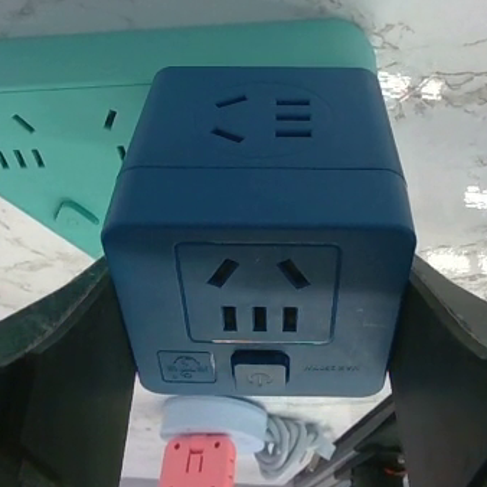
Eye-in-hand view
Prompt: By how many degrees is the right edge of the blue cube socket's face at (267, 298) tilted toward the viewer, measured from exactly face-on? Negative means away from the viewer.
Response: 1

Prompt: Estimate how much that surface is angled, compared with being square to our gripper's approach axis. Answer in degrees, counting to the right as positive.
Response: -1

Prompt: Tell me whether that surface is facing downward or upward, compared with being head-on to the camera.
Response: down

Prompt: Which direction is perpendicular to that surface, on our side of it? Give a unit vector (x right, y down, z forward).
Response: [-0.05, 0.68, -0.73]

